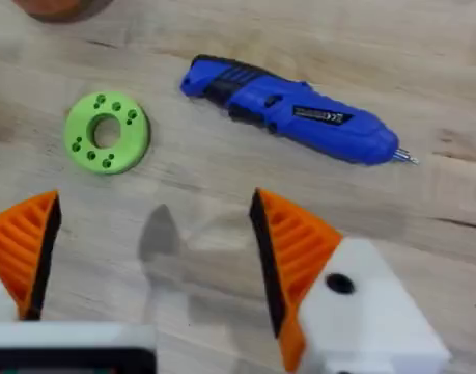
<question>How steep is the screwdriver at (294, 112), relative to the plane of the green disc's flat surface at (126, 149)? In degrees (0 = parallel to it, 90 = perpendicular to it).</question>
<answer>3°.</answer>
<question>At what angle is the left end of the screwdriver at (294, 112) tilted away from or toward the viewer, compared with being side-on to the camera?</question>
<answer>0°.</answer>
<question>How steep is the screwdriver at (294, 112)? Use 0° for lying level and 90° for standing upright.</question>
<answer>3°.</answer>
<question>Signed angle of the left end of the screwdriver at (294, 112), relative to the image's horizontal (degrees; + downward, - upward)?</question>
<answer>-23</answer>
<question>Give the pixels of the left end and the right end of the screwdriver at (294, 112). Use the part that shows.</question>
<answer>(187, 67) and (418, 163)</answer>
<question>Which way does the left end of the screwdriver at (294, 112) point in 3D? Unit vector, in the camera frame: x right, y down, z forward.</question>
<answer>[-0.90, -0.44, 0.03]</answer>
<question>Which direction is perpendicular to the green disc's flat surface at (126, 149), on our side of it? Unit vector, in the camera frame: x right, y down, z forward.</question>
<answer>[0.05, -0.08, -1.00]</answer>
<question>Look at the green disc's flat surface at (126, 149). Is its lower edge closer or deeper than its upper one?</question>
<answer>Closer.</answer>
